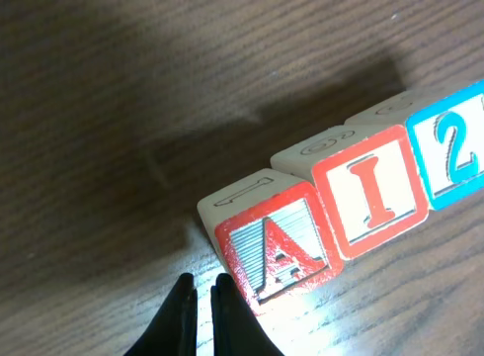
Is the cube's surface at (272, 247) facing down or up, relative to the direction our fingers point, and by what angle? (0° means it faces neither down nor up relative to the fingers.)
19 deg up
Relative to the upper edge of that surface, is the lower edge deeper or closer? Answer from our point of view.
deeper
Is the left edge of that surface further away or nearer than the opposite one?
nearer
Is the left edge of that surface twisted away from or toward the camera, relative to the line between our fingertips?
toward
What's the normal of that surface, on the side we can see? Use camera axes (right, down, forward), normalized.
x=0.26, y=0.13, z=-0.96
